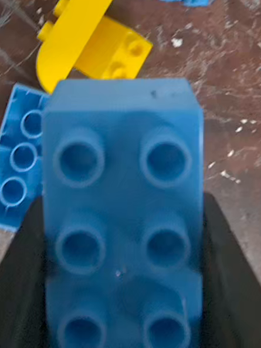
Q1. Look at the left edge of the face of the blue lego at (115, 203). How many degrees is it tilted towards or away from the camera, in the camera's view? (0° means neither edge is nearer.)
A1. Away from the camera by 4 degrees.

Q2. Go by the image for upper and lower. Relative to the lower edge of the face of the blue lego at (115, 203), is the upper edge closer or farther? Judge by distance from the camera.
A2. Closer.

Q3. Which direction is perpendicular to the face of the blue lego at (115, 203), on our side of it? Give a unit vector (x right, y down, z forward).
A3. [-0.03, 0.44, -0.90]

